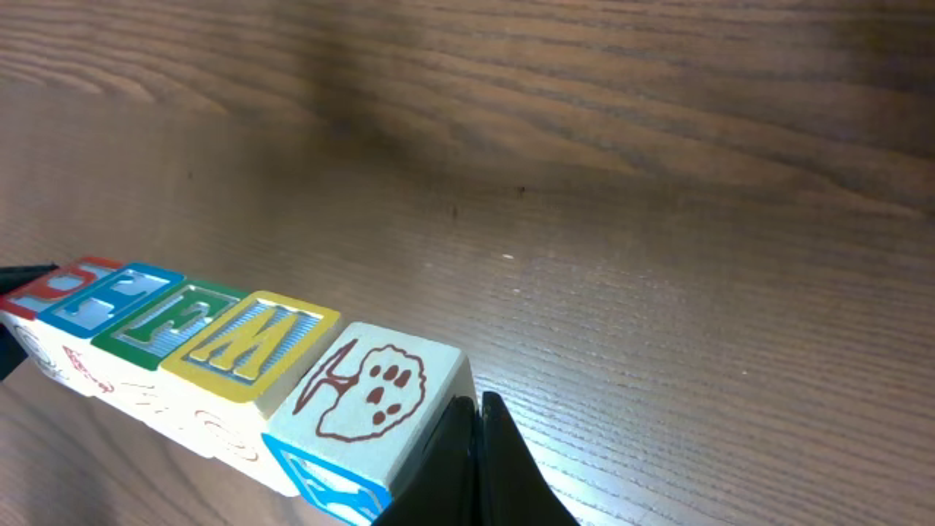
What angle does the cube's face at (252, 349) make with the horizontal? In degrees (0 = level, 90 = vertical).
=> 50°.
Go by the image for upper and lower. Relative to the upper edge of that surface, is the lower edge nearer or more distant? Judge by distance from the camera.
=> Nearer.
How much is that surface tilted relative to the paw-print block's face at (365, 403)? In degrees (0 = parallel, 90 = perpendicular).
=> 6°.
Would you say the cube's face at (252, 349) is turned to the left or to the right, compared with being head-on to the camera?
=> Left.
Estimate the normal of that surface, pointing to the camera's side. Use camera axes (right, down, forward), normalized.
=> (-0.15, -0.81, -0.57)
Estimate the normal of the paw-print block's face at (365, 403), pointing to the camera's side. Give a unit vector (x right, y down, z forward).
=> (-0.14, -0.75, -0.65)
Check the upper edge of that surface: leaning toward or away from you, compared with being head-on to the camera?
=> Away.
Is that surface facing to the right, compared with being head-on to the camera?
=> No.
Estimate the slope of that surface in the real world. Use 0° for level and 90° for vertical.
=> 45°.
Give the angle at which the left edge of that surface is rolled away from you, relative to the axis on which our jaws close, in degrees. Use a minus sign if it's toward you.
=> 8
